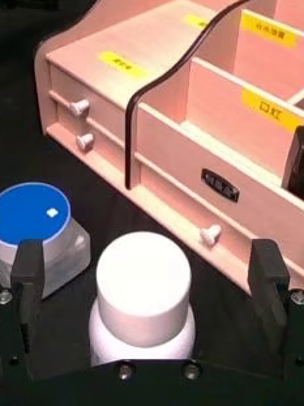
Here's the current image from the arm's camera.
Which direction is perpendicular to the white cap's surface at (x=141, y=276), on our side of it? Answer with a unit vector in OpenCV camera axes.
[-0.03, -0.51, -0.86]
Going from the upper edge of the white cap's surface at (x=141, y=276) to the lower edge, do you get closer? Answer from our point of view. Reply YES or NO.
YES
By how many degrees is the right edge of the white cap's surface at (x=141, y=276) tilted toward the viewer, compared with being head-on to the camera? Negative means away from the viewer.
3
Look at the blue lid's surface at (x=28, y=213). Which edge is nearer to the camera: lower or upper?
The lower edge.
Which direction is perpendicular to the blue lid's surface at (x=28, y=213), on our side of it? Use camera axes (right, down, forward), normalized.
[0.04, -0.66, -0.75]
